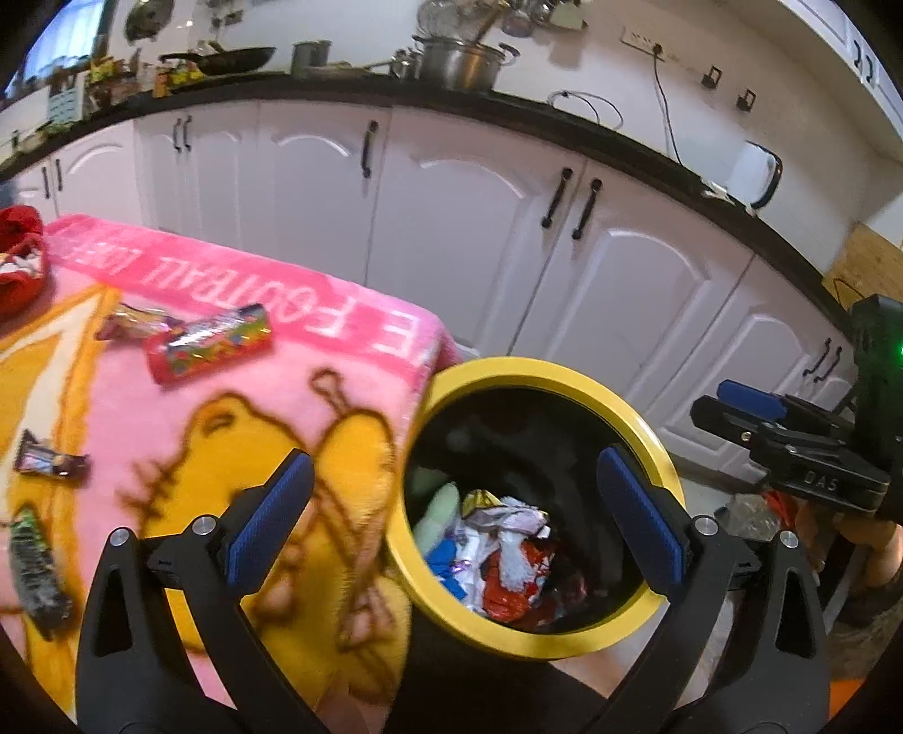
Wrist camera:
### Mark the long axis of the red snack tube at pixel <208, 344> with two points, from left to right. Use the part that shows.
<148, 365> and <269, 324>

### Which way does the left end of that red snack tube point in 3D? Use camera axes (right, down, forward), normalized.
(-0.75, 0.31, -0.58)

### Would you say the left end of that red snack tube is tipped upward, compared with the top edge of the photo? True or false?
False.

